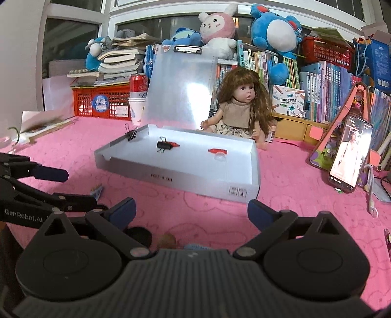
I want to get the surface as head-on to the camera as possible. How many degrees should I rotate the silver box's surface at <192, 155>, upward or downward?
turn it 64° downward
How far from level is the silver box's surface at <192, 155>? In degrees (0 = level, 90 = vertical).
2°
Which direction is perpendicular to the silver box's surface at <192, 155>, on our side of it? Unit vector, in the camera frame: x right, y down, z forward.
(0.07, -0.88, -0.46)
